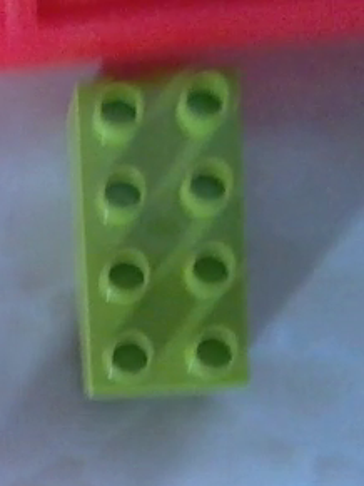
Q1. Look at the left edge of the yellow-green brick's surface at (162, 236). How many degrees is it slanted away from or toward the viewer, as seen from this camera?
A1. Toward by 12 deg

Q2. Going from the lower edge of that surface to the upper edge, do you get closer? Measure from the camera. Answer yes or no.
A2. No

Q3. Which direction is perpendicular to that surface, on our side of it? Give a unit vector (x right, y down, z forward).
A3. (0.23, -0.17, -0.96)

